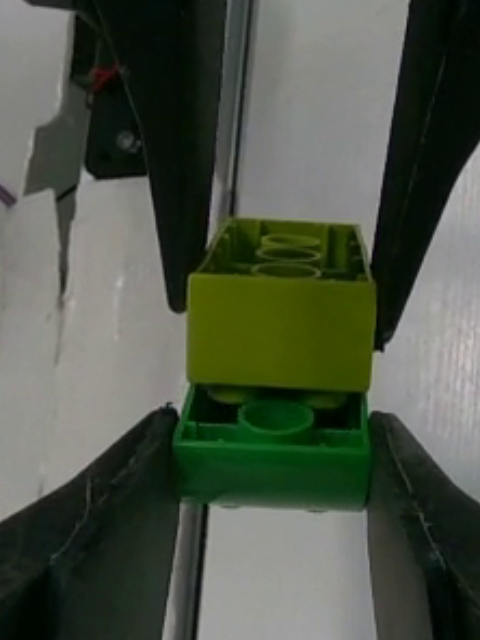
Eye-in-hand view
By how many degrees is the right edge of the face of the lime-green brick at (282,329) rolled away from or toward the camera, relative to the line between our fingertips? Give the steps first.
Normal (right, down, forward): [-0.09, 0.20, -0.97]
Line between the fingertips: [1.00, 0.00, -0.09]
Result: 0°.
